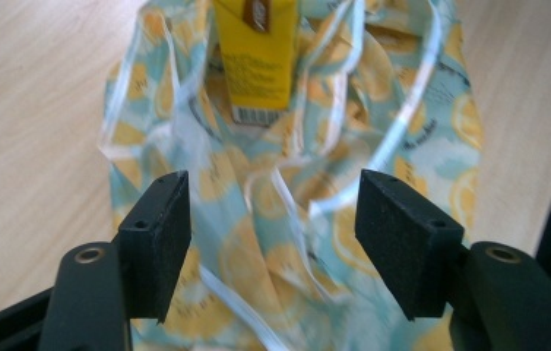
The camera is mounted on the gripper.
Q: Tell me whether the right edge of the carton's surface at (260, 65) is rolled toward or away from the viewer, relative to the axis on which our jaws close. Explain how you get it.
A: Normal (right, down, forward): x=-0.12, y=0.90, z=-0.43
Line between the fingertips: x=0.99, y=0.00, z=0.11
Result: Toward
